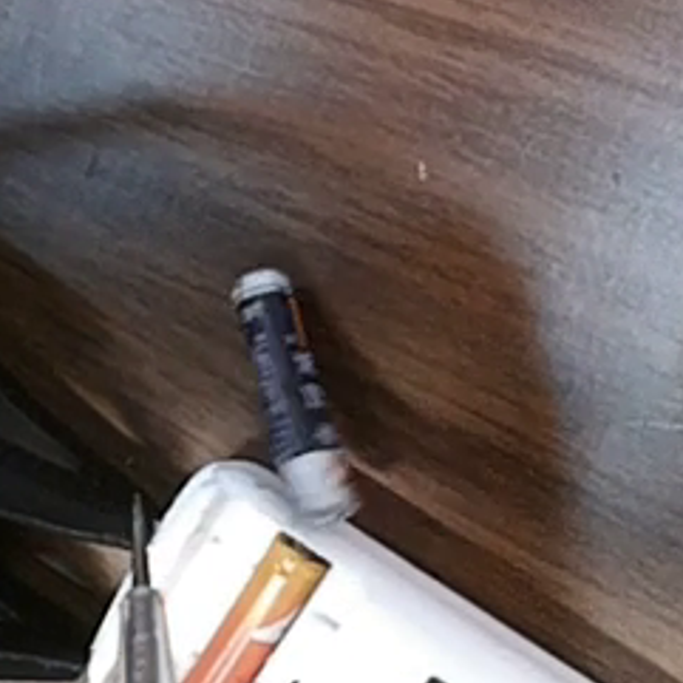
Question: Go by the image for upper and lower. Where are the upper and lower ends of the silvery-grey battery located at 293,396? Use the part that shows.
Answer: 255,269 and 329,522

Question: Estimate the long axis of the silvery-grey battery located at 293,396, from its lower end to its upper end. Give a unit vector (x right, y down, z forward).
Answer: x=-0.29, y=-0.91, z=0.31

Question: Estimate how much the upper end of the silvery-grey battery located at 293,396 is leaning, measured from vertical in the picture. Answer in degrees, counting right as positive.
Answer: -16

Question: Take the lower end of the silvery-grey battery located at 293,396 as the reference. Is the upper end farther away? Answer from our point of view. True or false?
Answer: True.

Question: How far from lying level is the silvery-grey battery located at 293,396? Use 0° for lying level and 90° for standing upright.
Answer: 15°.

